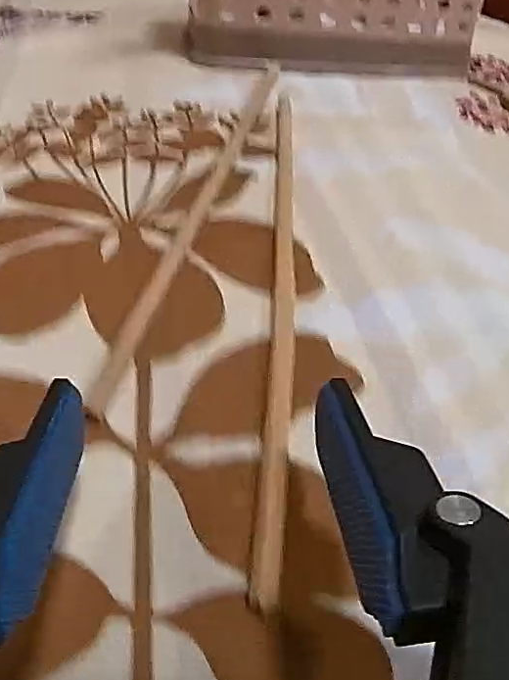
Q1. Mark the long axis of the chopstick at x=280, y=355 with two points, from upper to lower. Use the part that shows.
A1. x=285, y=94 and x=264, y=613

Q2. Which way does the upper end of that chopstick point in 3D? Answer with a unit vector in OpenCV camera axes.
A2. [0.06, -0.73, 0.68]

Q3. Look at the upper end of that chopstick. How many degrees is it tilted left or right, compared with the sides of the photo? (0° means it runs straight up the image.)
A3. right by 2°

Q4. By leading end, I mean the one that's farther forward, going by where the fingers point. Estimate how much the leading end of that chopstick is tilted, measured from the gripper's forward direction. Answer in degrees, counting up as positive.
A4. 23

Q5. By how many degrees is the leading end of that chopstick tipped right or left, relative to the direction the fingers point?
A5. right by 8°

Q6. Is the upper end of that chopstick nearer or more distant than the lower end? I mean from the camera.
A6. more distant

